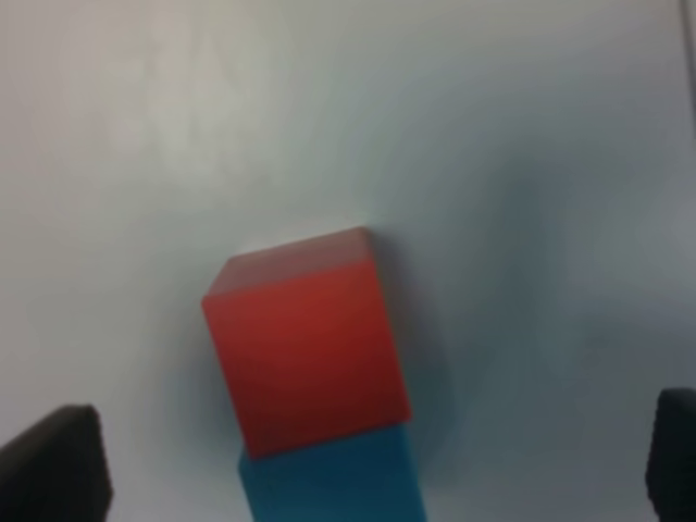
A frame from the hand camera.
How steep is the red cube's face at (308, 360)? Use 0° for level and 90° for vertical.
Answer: 1°
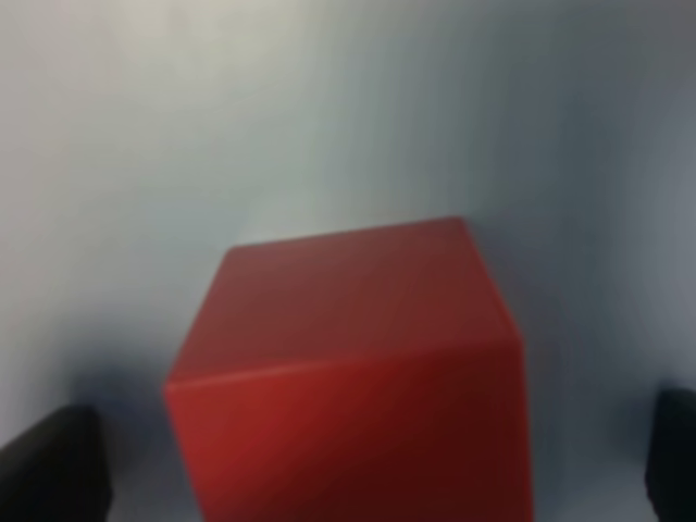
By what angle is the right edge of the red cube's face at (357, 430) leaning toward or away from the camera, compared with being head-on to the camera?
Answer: 4° away
